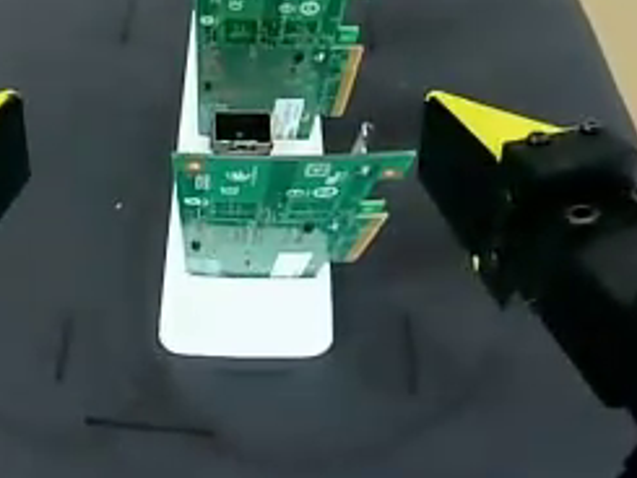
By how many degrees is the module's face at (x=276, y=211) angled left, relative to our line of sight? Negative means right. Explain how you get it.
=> Normal (right, down, forward): x=0.05, y=0.94, z=-0.34
Result: -1
